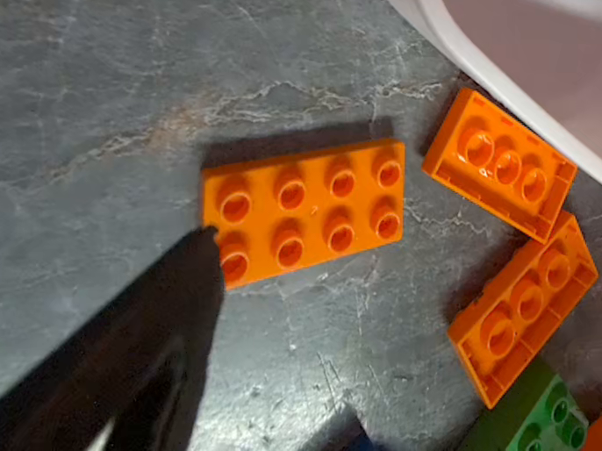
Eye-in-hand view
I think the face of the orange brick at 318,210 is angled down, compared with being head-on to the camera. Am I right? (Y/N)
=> Y
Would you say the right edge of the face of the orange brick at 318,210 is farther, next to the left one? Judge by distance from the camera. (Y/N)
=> Y
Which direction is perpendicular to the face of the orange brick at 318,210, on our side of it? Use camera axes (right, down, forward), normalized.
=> (0.31, 0.32, -0.90)
